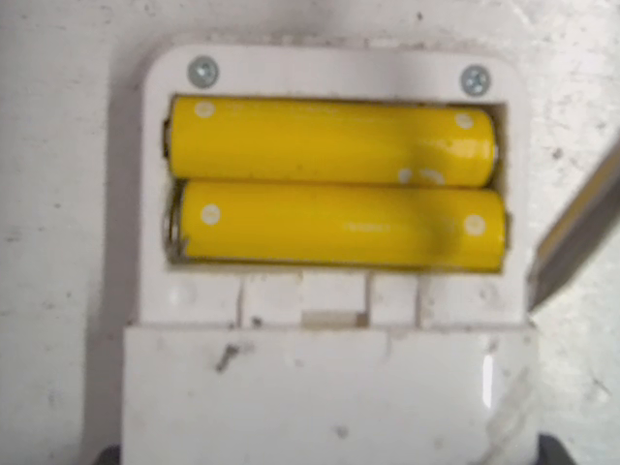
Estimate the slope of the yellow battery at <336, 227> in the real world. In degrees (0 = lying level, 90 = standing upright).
3 degrees.
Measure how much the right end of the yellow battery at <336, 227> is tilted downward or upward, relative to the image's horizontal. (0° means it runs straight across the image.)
2 degrees down.
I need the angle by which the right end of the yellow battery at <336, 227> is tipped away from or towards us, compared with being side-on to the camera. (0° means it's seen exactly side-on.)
4 degrees away.
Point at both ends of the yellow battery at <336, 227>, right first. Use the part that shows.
<505, 233> and <172, 221>
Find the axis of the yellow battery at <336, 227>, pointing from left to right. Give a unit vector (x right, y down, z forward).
(1.00, 0.02, 0.03)
